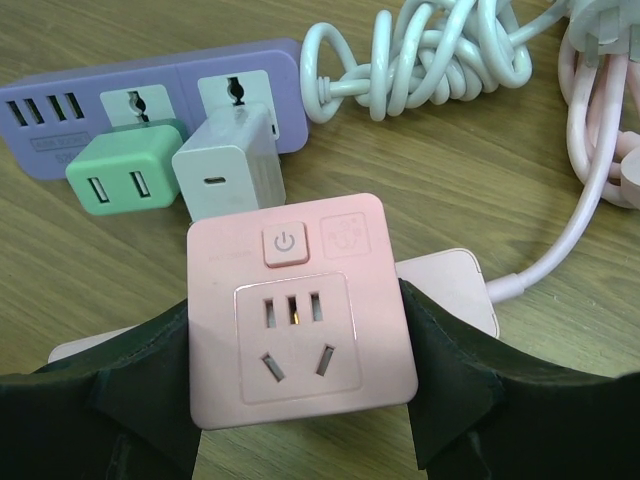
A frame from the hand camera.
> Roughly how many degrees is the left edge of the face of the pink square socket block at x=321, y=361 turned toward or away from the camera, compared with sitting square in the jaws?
3 deg away
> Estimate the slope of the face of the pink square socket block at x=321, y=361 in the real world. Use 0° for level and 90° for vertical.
9 deg
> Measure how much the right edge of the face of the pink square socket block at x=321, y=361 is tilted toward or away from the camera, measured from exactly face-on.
4 deg toward
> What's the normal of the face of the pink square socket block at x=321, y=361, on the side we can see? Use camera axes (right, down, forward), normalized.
(-0.07, -0.35, -0.93)
